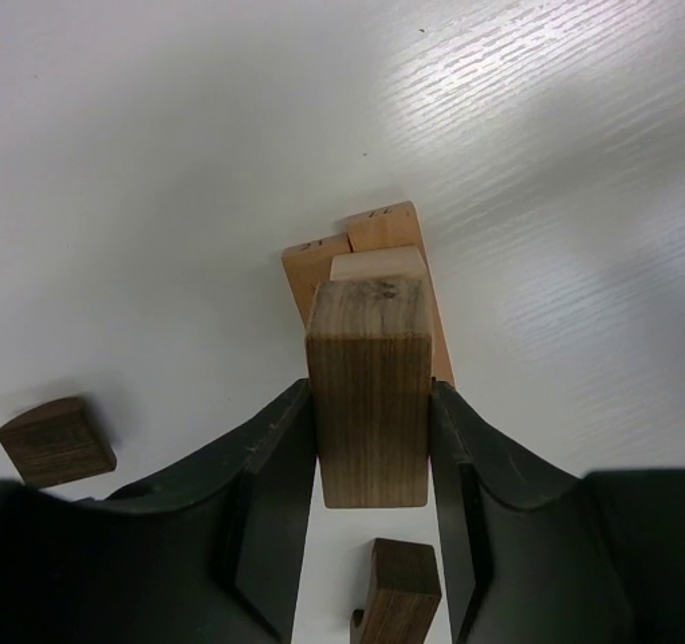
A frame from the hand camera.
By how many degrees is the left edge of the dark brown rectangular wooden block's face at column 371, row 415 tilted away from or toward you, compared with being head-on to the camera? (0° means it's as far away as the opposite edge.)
4° away
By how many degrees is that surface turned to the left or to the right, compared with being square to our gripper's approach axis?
1° left
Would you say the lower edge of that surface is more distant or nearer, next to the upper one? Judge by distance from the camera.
more distant
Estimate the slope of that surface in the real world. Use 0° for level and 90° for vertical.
7°
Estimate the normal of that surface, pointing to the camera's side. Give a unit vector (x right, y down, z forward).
(-0.10, 0.48, -0.87)
